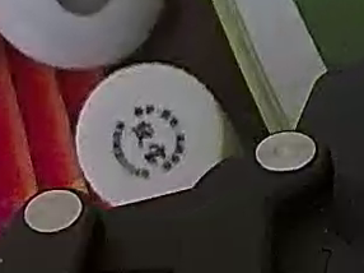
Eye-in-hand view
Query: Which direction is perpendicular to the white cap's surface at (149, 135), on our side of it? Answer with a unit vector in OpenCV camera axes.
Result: [-0.26, -0.31, -0.91]
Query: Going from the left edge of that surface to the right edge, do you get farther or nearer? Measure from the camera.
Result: Nearer
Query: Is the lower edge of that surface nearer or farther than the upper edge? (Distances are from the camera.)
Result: Nearer
